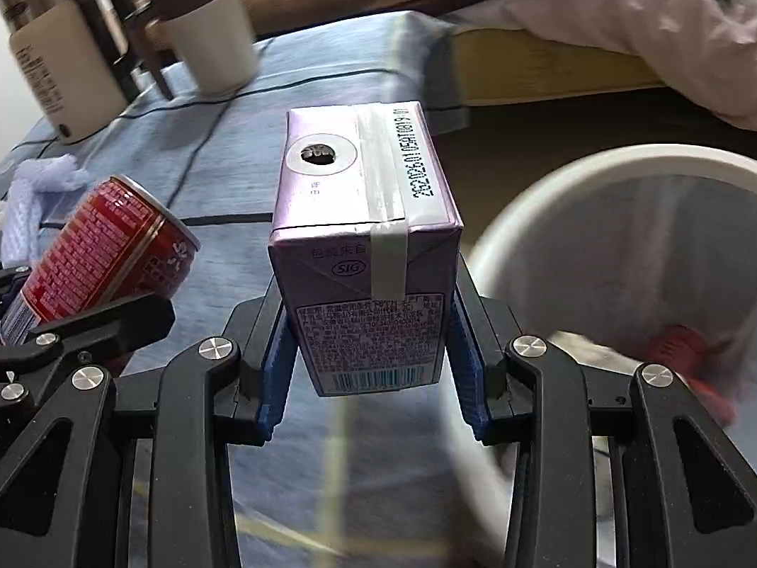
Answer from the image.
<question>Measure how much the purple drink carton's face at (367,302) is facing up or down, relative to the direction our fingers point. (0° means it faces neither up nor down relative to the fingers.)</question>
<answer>Down by 19°</answer>
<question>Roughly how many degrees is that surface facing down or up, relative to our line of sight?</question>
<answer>Down by 52°</answer>
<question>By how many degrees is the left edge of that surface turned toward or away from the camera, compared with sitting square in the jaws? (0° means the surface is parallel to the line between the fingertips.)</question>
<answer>Toward the camera by 3°</answer>
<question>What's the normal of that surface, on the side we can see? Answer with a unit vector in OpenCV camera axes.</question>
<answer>x=0.08, y=0.76, z=-0.64</answer>
